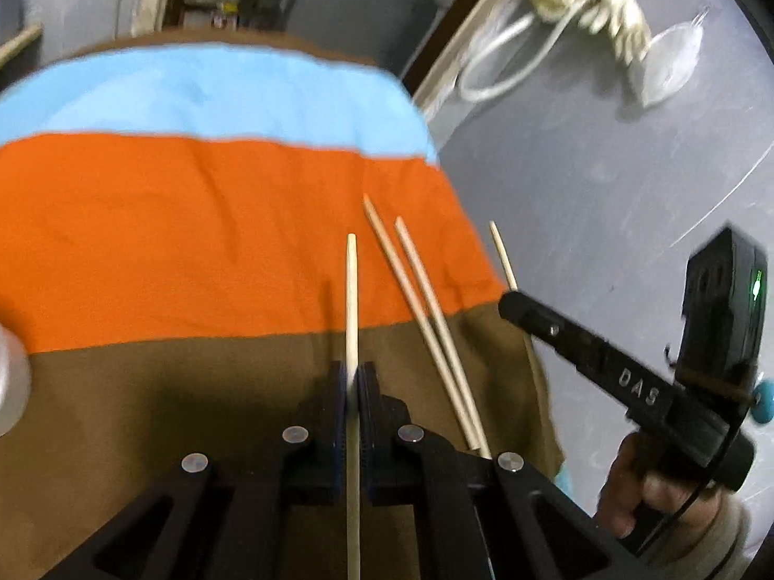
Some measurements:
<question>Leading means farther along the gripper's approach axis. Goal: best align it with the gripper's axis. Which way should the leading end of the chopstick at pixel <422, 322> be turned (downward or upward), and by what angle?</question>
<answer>turn it 50° down</answer>
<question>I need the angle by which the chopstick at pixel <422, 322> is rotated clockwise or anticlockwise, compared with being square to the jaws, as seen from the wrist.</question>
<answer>25° anticlockwise</answer>
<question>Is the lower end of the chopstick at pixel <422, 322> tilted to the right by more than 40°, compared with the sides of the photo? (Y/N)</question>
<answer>N</answer>
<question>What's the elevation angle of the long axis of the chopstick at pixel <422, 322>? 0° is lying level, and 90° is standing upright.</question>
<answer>4°</answer>
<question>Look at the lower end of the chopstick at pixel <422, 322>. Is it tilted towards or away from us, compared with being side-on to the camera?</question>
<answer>towards</answer>
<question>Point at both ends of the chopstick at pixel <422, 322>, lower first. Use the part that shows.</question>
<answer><476, 450> and <362, 195></answer>
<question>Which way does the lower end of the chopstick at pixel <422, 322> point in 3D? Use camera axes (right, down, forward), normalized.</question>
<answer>[0.38, 0.86, -0.35]</answer>
